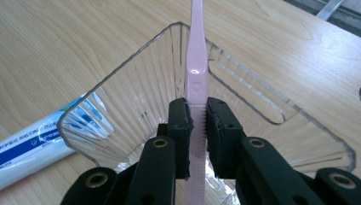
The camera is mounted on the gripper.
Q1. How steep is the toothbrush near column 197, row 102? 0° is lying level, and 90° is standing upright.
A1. 34 degrees

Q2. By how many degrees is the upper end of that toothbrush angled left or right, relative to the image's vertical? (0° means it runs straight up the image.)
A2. left by 1 degree

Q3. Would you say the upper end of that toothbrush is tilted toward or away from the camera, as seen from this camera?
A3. toward the camera

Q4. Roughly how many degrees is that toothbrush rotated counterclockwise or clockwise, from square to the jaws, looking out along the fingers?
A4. counterclockwise by 2 degrees

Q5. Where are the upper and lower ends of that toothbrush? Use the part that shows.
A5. column 196, row 0 and column 198, row 204

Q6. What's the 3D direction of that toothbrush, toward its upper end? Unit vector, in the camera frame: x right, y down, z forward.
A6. x=-0.03, y=-0.99, z=-0.14

